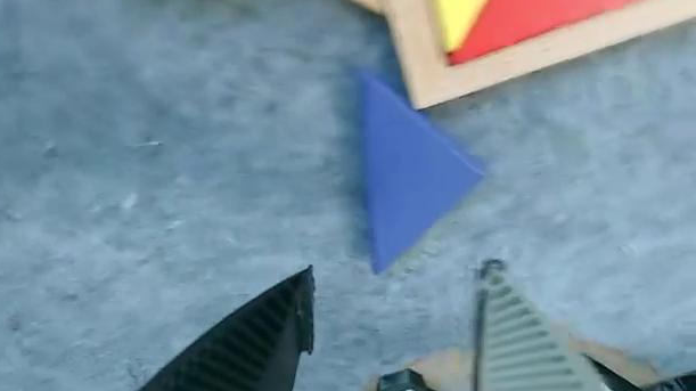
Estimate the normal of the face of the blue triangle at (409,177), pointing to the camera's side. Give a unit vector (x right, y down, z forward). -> [0.03, 0.49, -0.87]
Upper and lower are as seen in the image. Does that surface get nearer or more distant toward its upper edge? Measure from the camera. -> Nearer
